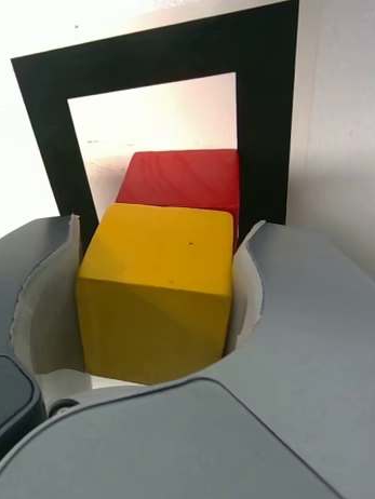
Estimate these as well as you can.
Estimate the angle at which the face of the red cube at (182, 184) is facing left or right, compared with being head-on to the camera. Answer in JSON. {"direction": "left", "degrees": 2}
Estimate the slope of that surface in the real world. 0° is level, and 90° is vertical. 89 deg
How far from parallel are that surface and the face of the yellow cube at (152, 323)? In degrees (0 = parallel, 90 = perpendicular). 81 deg
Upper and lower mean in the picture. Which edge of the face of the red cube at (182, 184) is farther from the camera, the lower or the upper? Upper
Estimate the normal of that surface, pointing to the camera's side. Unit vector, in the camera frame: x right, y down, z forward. [0.00, -0.79, -0.61]
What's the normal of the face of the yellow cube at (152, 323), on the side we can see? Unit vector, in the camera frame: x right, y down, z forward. [-0.09, 0.47, -0.88]
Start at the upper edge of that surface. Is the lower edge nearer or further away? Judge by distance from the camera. Further away
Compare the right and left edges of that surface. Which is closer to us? Right
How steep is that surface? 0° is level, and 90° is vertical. 10 deg
